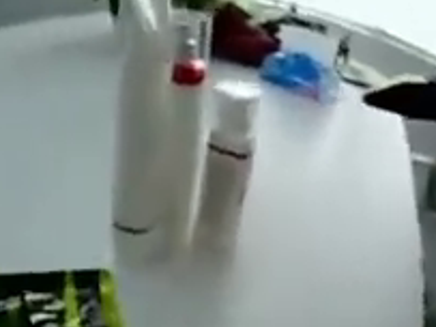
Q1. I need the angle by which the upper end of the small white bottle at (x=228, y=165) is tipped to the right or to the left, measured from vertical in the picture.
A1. To the right by 7°

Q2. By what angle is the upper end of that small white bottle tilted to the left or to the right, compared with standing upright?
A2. To the left by 2°

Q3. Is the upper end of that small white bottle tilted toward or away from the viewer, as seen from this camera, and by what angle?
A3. Toward the viewer by 21°

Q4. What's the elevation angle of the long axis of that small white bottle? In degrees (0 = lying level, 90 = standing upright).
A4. 87°

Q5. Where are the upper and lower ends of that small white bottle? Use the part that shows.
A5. (x=236, y=81) and (x=215, y=250)

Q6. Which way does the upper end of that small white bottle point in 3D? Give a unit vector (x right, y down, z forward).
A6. [0.14, -0.93, -0.35]

